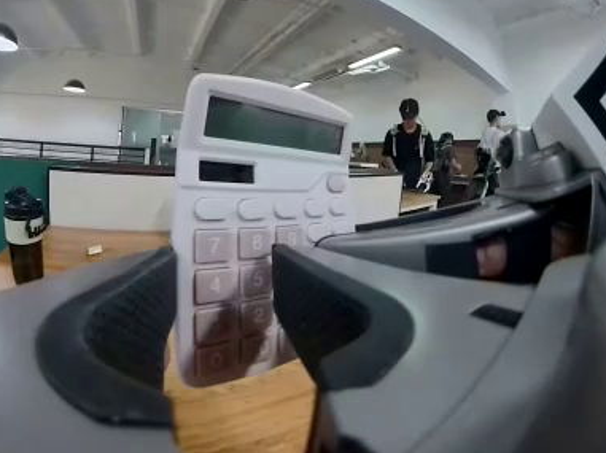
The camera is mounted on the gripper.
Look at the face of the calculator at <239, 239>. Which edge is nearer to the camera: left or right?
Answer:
Left.
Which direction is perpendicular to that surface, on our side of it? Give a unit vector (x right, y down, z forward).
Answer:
x=0.65, y=0.04, z=-0.76
